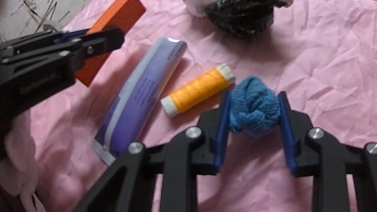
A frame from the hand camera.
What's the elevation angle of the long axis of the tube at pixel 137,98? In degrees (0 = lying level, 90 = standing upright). 5 degrees.
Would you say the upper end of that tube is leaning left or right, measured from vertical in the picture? Right.
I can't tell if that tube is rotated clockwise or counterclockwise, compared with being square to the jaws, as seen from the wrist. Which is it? Clockwise.
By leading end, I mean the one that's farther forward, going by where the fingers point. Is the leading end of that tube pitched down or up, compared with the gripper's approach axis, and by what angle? 42 degrees up.
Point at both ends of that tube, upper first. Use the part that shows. 178,36 and 103,163
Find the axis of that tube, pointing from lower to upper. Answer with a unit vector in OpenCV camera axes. (0.49, -0.86, 0.13)
